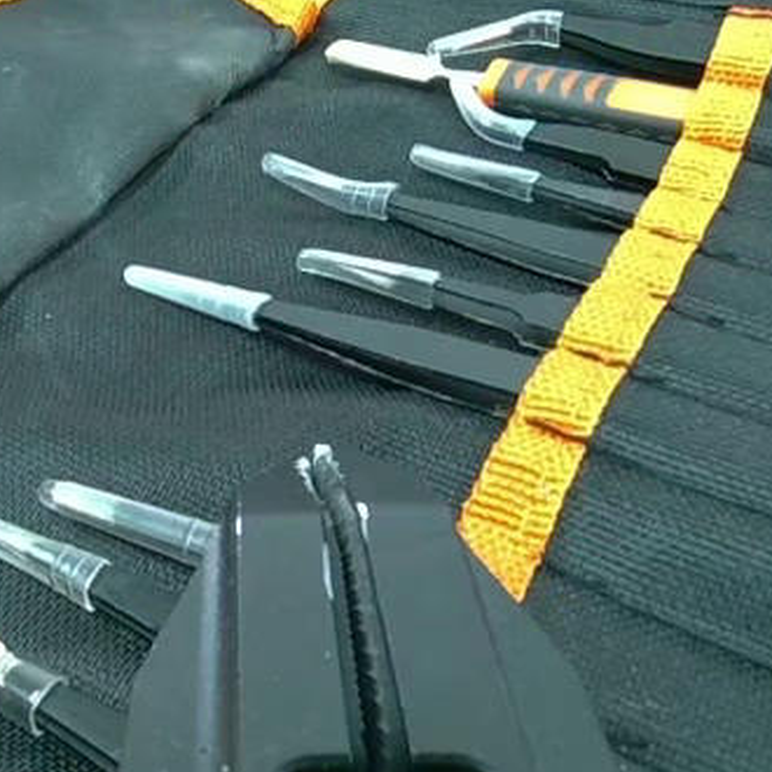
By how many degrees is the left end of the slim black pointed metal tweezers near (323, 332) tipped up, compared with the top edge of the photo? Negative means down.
16
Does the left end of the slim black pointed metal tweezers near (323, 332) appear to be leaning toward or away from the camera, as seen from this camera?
Away from the camera
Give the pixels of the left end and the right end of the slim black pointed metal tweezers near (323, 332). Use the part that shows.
(125, 274) and (526, 391)
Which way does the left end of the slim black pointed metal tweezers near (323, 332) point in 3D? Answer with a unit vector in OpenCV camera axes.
[-0.90, -0.29, 0.32]
